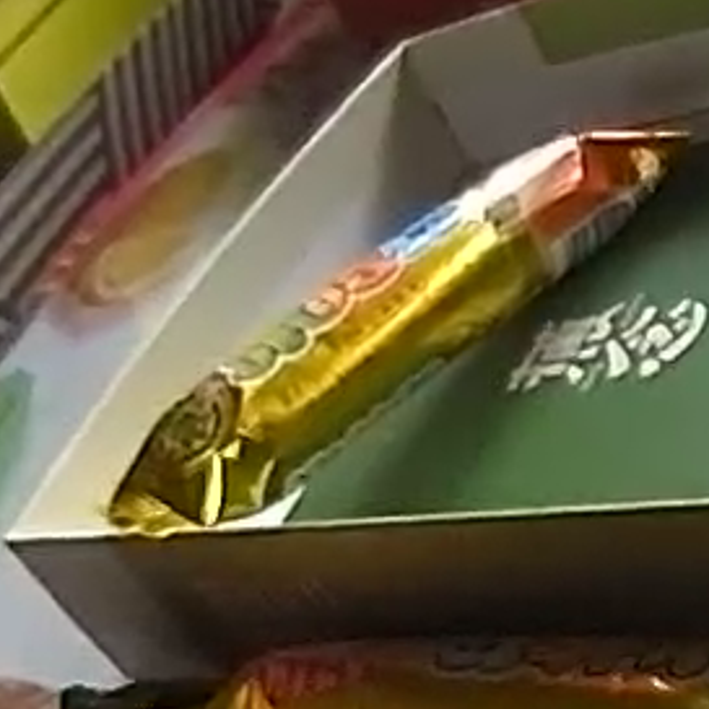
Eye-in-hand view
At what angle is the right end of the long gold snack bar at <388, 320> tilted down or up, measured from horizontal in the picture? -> up by 36 deg
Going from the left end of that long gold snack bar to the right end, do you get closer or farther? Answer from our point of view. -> farther
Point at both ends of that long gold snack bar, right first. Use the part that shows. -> <672, 126> and <120, 532>
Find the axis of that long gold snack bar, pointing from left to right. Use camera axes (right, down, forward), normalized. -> (0.74, -0.51, 0.43)
